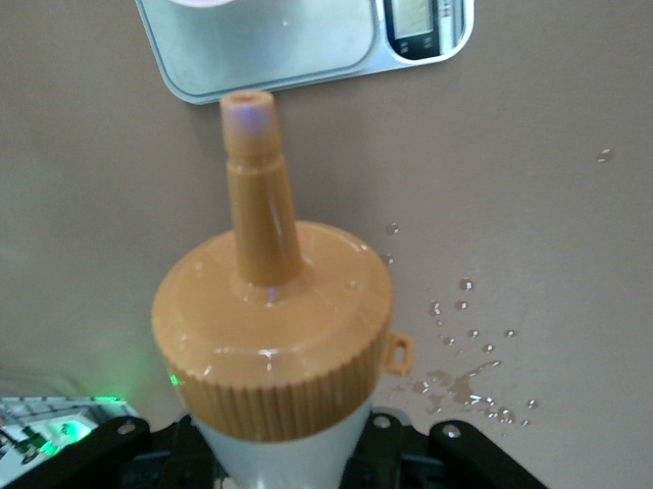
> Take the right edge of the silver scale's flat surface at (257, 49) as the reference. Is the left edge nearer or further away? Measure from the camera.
Further away.
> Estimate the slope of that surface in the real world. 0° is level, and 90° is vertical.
2°.
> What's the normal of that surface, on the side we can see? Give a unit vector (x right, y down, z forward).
x=-0.14, y=0.51, z=-0.85
